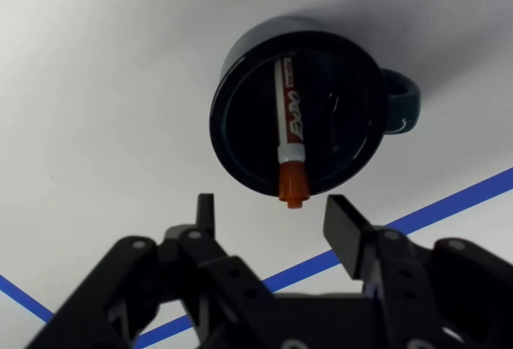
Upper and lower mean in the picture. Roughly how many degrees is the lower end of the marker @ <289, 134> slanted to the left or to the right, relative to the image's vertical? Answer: To the right by 4°.
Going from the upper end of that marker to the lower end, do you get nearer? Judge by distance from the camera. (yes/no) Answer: Yes.
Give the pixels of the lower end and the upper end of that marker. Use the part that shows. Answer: <295, 208> and <284, 57>
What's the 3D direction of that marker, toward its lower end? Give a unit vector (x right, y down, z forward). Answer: x=0.04, y=0.97, z=-0.23
